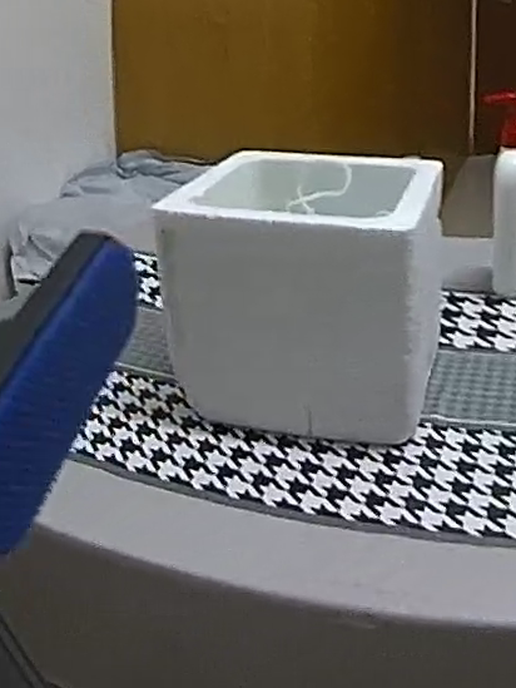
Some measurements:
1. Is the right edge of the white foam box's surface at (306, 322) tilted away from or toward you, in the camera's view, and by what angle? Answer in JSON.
{"direction": "toward", "degrees": 16}
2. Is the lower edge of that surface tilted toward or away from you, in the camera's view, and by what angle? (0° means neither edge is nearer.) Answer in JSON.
{"direction": "away", "degrees": 26}
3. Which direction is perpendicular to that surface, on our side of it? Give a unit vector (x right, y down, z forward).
[-0.30, 0.45, -0.84]
